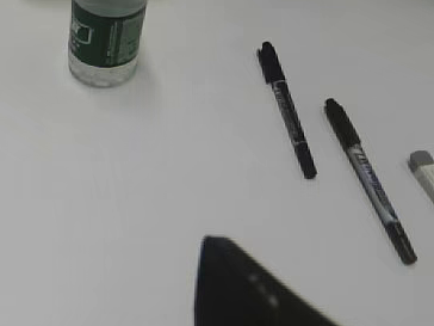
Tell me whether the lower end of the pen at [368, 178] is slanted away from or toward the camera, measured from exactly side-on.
toward
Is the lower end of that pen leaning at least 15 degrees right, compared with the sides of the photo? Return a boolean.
true
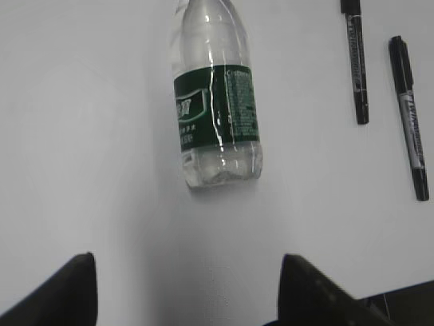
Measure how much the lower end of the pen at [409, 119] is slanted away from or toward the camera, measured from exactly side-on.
5 degrees toward
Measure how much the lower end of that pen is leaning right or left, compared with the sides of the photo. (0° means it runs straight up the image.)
10 degrees right
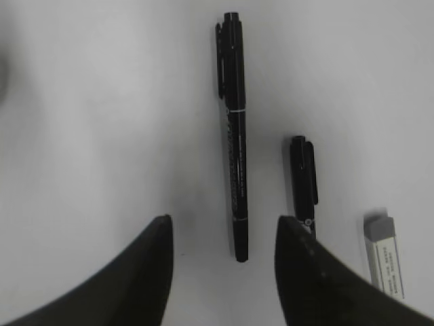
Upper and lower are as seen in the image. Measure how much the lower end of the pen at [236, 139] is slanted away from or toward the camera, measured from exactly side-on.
12 degrees away
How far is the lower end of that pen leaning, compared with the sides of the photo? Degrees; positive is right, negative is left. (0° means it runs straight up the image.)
3
